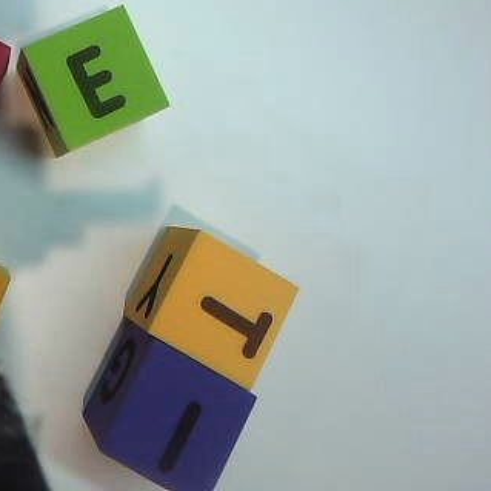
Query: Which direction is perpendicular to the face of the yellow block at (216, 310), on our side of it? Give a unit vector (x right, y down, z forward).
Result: [0.37, 0.05, -0.93]
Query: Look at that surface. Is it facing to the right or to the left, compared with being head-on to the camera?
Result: to the right
